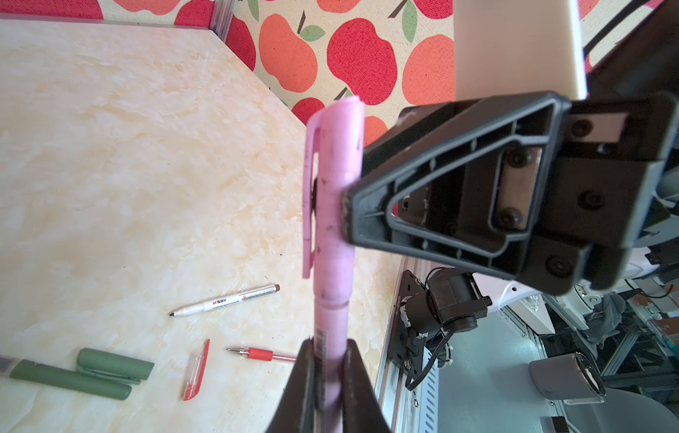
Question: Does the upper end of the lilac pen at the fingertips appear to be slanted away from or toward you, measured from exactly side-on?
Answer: toward me

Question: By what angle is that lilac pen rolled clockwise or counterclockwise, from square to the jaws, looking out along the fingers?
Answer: 2° clockwise

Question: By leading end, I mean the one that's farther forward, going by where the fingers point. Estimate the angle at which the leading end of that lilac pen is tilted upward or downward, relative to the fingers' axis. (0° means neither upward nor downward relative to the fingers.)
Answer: 75° upward

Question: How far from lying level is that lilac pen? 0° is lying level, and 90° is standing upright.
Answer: 42°

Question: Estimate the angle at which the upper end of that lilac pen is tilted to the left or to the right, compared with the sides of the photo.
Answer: 2° to the right

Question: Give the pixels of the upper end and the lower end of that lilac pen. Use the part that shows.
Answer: (336,95) and (326,432)

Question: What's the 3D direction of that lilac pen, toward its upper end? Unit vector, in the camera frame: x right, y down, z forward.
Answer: (0.04, -0.98, -0.21)

